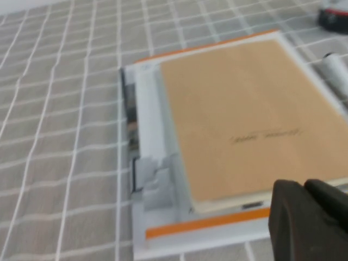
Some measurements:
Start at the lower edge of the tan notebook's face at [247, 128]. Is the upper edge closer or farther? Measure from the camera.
farther
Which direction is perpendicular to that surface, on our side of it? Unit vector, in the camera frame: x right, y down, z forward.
(-0.16, -0.75, -0.64)
